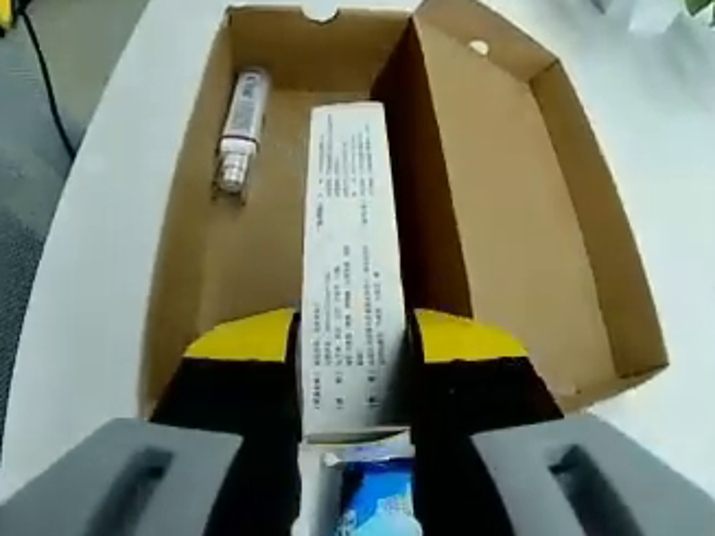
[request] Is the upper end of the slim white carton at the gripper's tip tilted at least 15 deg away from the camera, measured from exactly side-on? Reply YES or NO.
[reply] YES
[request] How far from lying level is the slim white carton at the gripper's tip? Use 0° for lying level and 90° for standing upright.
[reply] 7 deg.
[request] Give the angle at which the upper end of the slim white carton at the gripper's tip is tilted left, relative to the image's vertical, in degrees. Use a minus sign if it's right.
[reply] -1
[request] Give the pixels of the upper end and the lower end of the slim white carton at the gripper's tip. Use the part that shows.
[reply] column 354, row 103 and column 348, row 445
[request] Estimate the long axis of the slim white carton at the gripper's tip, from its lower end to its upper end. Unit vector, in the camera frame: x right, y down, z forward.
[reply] [0.01, -0.86, 0.51]
